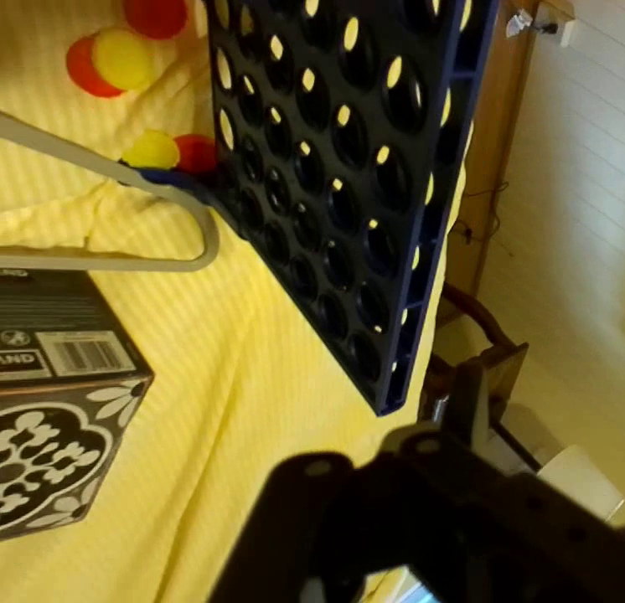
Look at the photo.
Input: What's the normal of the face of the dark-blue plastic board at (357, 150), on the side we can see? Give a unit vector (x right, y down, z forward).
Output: (-0.89, 0.27, -0.35)
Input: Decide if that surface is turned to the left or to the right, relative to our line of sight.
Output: To the left
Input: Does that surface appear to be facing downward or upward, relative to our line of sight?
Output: Downward
